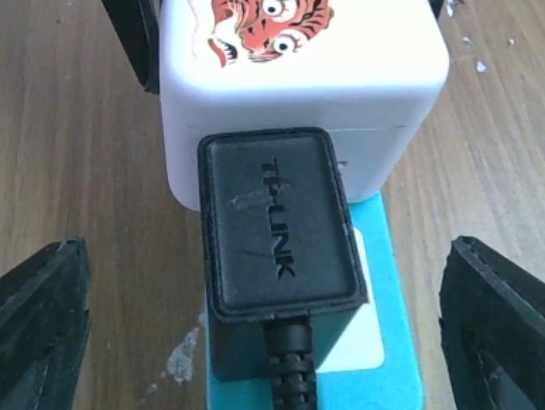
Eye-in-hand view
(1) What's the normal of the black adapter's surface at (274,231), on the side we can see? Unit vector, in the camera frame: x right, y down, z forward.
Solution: [0.05, -0.41, -0.91]
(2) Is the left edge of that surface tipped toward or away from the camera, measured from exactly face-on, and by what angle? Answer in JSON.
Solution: {"direction": "toward", "degrees": 3}
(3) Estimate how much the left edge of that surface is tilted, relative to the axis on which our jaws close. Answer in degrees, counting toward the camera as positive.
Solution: 3
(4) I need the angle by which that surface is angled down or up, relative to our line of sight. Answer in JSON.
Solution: {"direction": "up", "degrees": 22}
